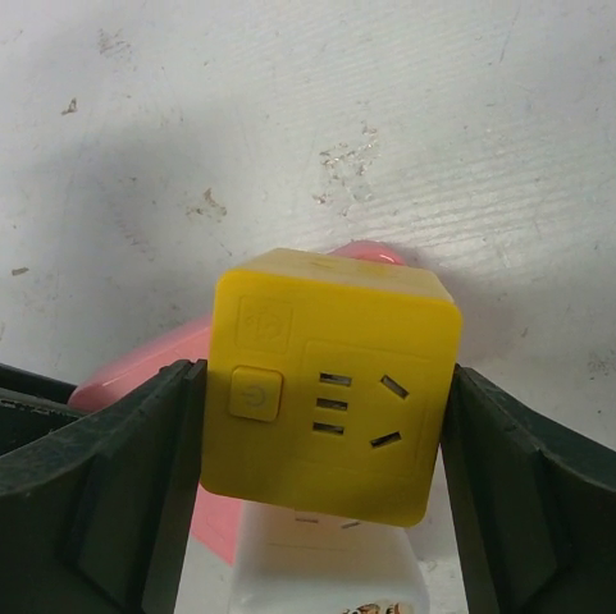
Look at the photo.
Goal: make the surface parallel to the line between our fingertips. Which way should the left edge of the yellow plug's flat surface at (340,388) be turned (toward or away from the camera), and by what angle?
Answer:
Turn it toward the camera by 5°
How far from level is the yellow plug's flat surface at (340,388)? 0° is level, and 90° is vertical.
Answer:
16°
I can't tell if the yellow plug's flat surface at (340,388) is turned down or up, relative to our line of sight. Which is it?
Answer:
Down
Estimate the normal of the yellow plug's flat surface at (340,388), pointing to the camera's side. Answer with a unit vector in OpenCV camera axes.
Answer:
(-0.13, 0.17, -0.98)
